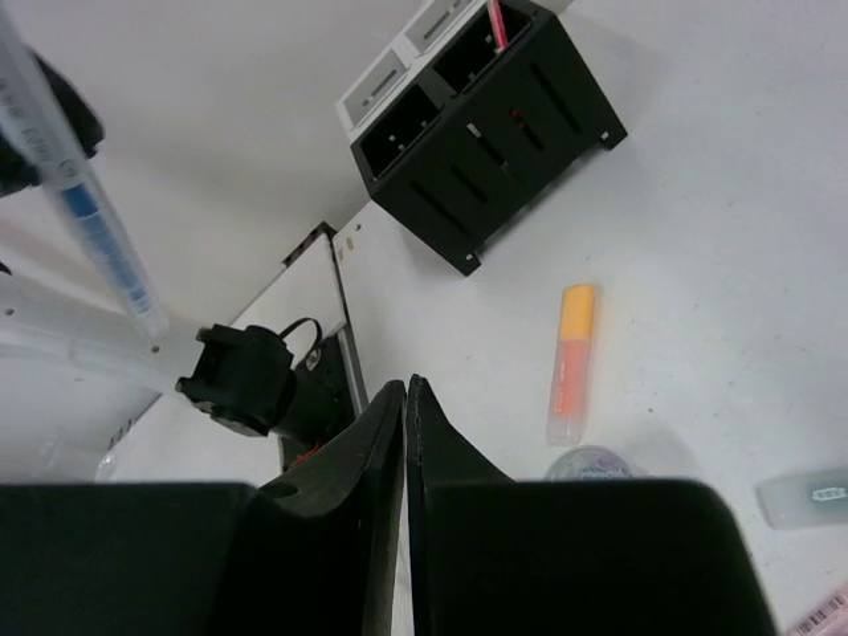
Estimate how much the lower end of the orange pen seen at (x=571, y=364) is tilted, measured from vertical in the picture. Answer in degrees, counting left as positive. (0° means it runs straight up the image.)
7

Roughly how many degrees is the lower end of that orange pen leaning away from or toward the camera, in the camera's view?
toward by 16 degrees

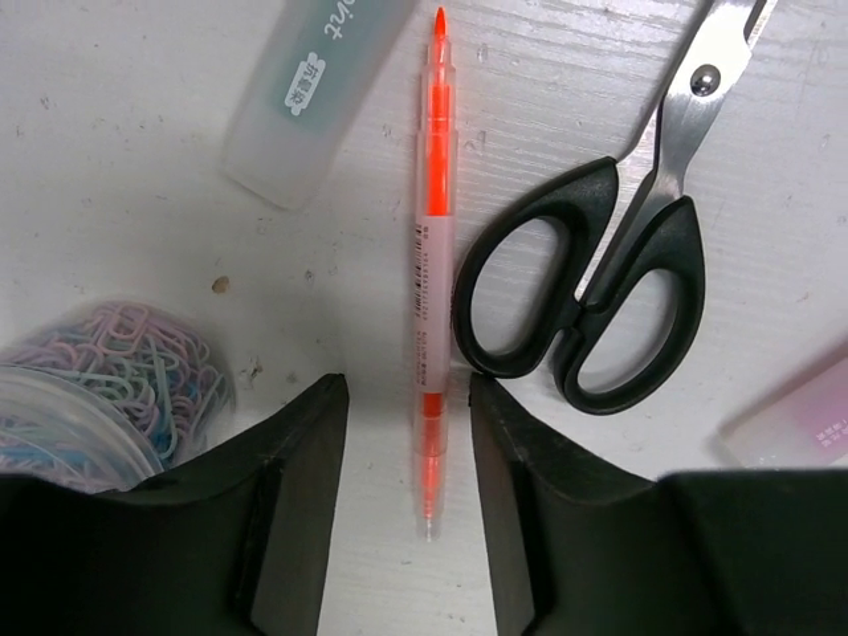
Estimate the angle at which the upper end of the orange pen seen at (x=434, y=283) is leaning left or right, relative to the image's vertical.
right by 1 degree

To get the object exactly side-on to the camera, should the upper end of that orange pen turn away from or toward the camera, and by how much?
turn it away from the camera by 21 degrees

